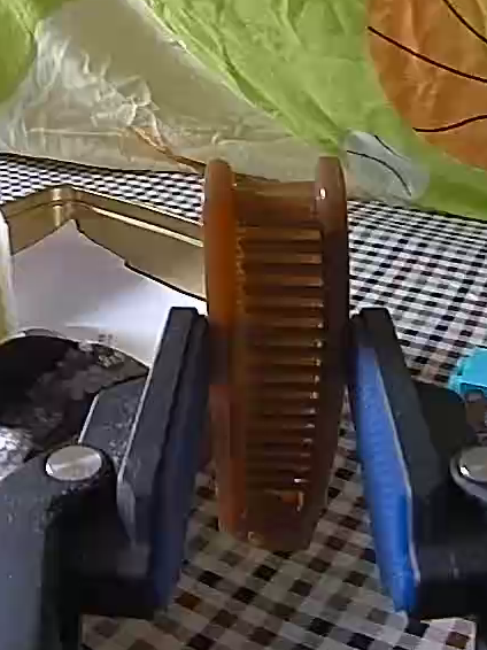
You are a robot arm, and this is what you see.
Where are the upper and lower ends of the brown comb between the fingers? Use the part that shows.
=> (275, 157) and (278, 551)
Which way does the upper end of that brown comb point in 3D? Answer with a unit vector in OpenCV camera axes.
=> [-0.02, -0.93, -0.37]
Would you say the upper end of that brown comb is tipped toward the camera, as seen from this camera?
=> Yes
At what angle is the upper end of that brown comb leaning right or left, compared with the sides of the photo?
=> 0 degrees
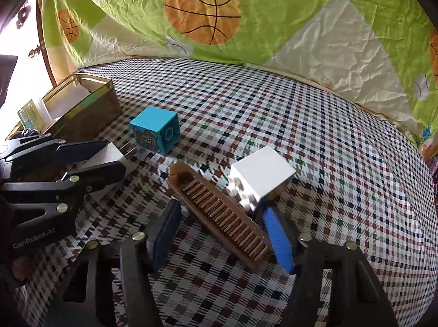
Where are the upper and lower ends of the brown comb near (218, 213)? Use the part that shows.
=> (172, 164) and (266, 260)
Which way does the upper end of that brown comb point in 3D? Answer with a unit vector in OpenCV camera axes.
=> [-0.67, -0.60, 0.43]
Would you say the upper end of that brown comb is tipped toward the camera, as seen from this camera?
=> No
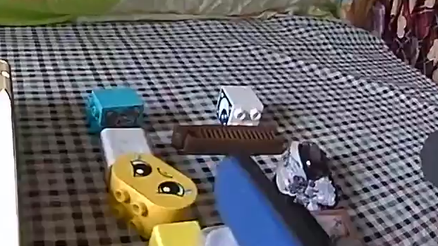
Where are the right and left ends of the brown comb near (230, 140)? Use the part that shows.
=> (288, 141) and (171, 137)
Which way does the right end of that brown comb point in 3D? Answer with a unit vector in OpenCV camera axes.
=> [0.94, 0.06, 0.34]
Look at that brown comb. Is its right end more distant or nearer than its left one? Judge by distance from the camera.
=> More distant
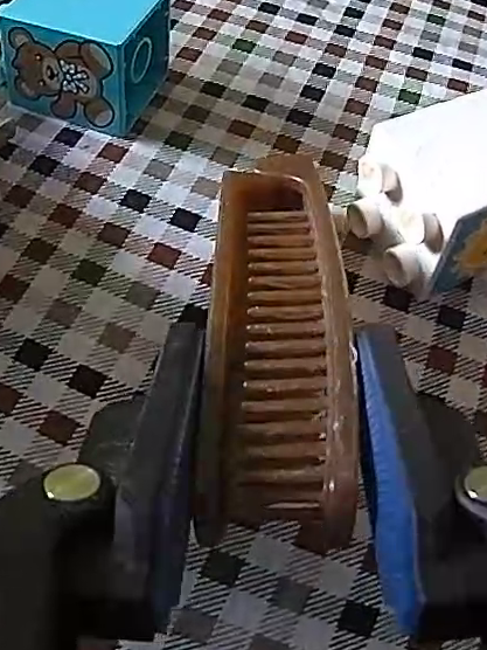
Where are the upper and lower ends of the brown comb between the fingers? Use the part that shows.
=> (274, 157) and (280, 553)
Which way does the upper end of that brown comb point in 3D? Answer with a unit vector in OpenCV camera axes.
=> [0.02, -0.77, 0.64]
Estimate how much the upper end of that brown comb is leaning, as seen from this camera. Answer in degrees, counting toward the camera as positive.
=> -41
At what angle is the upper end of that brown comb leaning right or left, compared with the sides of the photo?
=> 1 degree left
